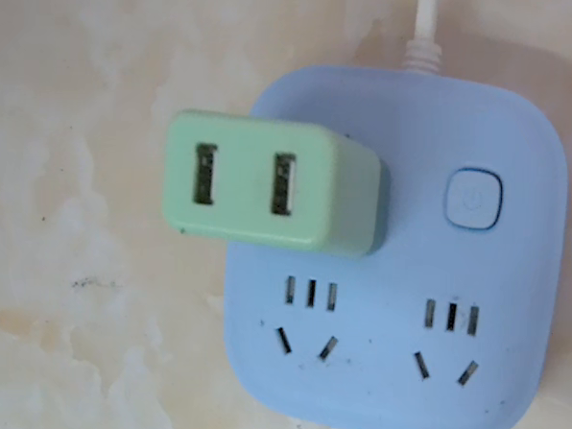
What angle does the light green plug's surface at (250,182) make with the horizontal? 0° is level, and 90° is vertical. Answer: 0°
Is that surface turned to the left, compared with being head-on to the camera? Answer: Yes
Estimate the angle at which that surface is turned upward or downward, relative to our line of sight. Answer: Up by 6°
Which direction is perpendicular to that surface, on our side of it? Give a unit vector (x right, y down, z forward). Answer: [-0.40, -0.06, -0.92]
